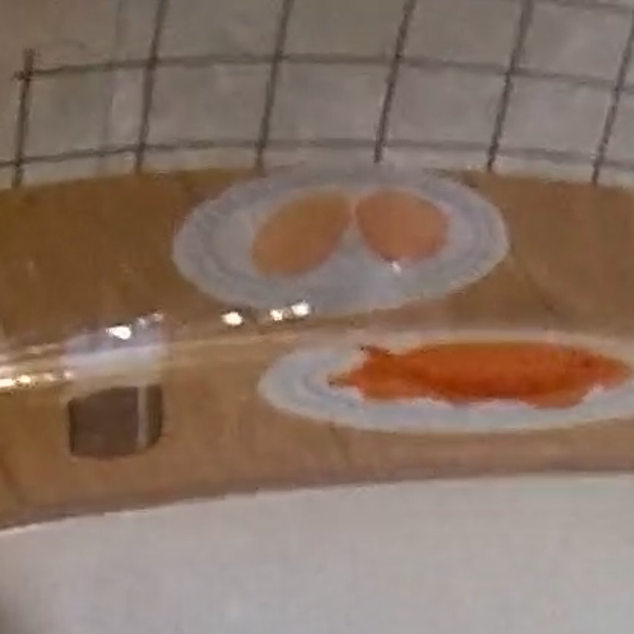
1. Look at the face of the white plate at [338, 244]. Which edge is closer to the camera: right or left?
The left edge
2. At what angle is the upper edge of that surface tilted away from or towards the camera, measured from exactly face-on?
Towards the camera by 10 degrees
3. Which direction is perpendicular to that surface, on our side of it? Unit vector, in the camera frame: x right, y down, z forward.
(0.19, 0.22, -0.96)
